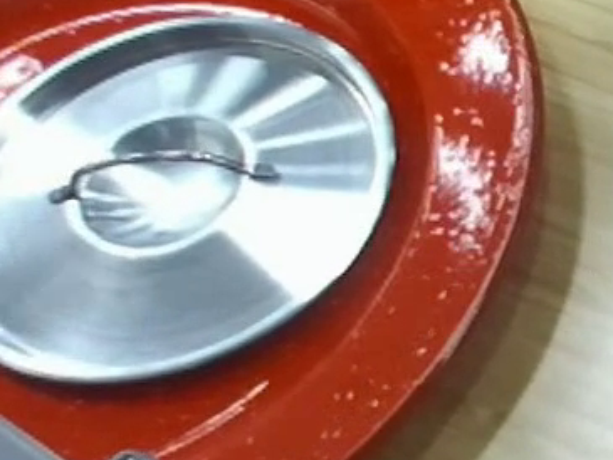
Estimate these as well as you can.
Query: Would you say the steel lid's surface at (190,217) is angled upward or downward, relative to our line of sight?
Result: Upward.
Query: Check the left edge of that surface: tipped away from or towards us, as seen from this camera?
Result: Away from us.
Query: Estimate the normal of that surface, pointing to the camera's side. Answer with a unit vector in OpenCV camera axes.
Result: [-0.40, -0.49, -0.77]
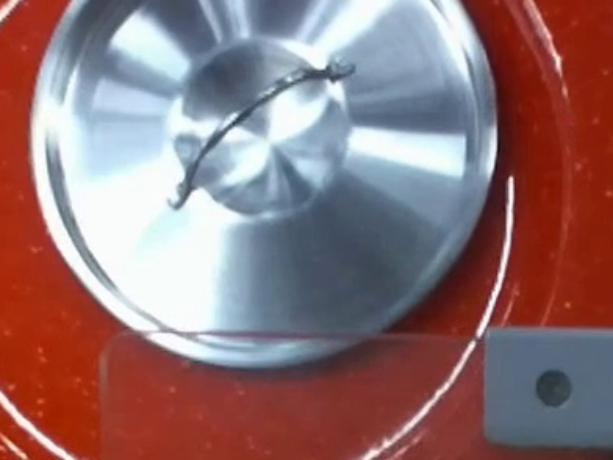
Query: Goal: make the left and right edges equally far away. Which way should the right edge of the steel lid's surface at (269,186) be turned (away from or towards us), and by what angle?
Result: Turn it away from us by 18 deg.
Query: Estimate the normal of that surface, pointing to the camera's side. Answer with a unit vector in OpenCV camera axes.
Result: [-0.27, -0.28, -0.92]
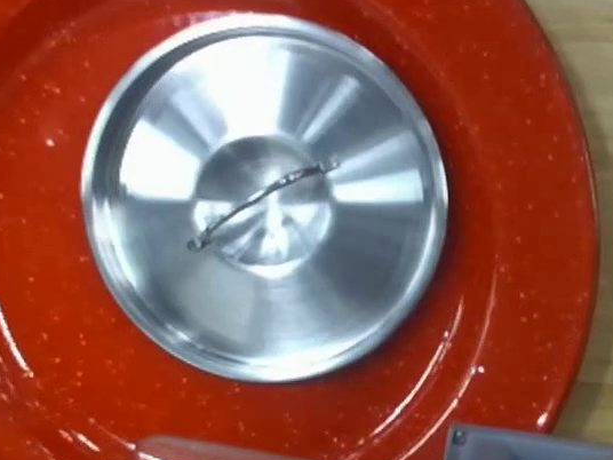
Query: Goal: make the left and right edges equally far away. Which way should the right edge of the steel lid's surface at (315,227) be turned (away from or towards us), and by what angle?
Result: Turn it away from us by 17 deg.
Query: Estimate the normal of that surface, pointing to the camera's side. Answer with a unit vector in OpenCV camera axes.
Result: [-0.31, -0.03, -0.95]
